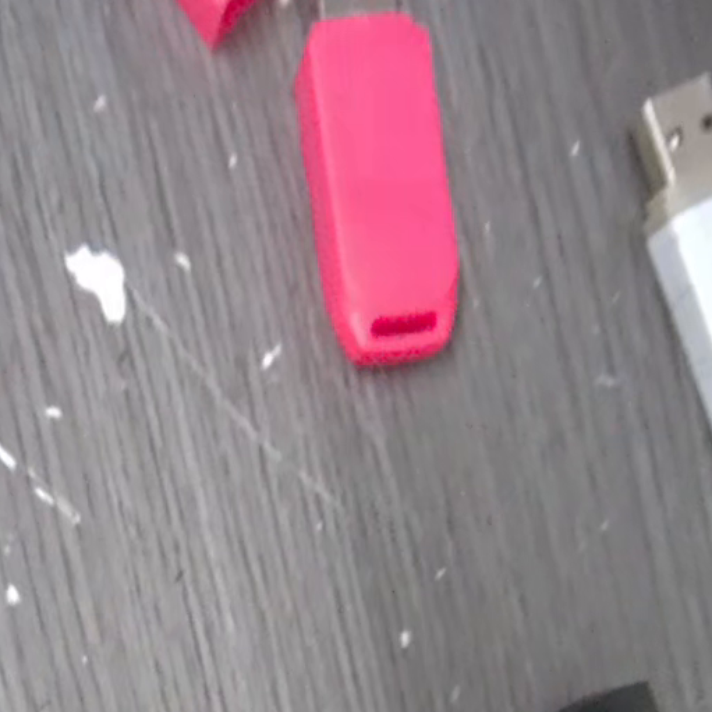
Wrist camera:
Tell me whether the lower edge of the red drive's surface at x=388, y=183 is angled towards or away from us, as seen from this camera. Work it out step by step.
Normal (right, down, forward): (0.32, -0.38, -0.87)
Result: Towards
